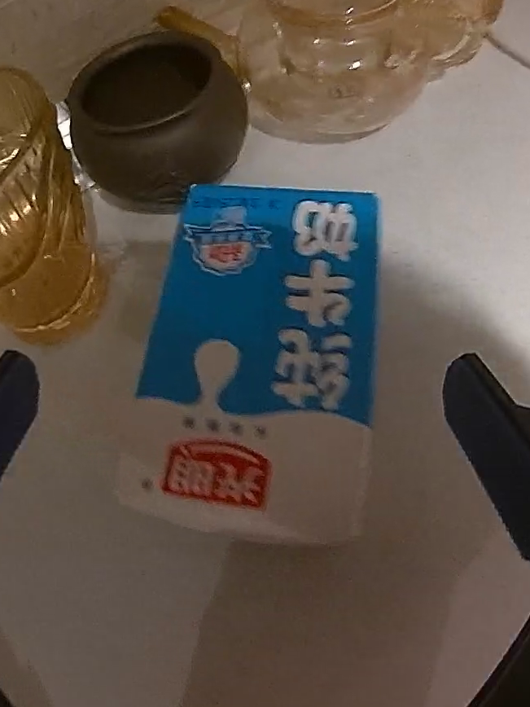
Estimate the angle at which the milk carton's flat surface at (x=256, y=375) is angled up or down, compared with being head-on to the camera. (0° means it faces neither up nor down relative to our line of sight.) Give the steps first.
Normal (right, down, forward): x=-0.08, y=-0.36, z=-0.93
Result: Up by 19°

